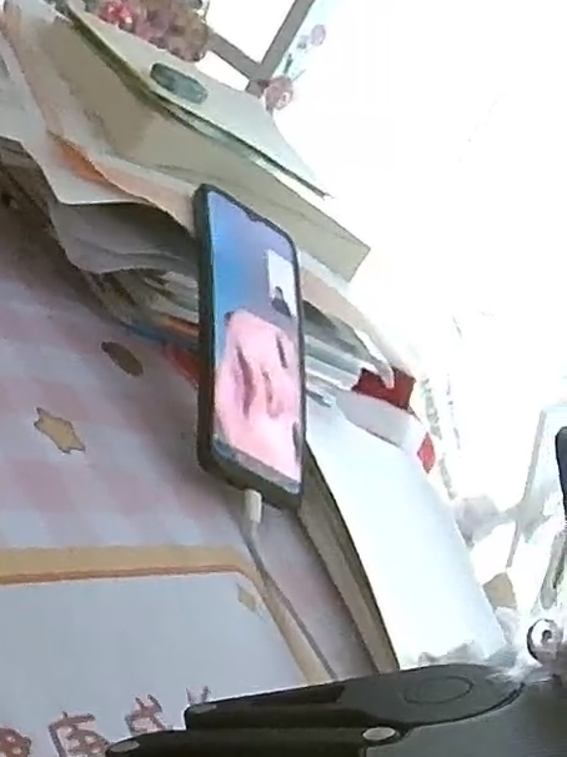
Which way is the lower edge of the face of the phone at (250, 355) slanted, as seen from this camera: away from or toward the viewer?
Toward
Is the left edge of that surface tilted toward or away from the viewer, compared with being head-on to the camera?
Toward
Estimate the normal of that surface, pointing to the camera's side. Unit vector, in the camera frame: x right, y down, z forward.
x=0.74, y=-0.29, z=-0.61
